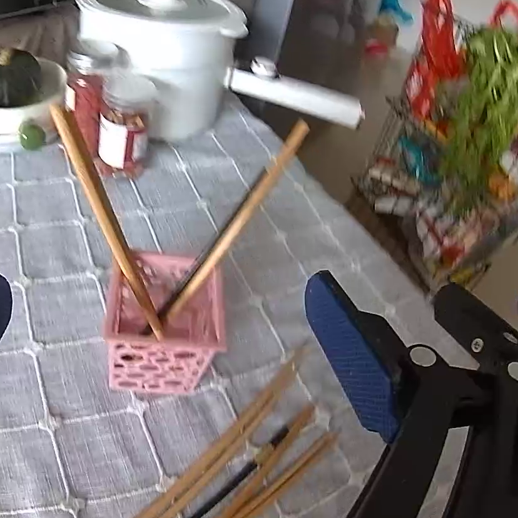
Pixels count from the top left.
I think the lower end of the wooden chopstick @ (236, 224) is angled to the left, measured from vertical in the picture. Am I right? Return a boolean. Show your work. Ends: lower (161, 321); upper (306, 122)
Result: True
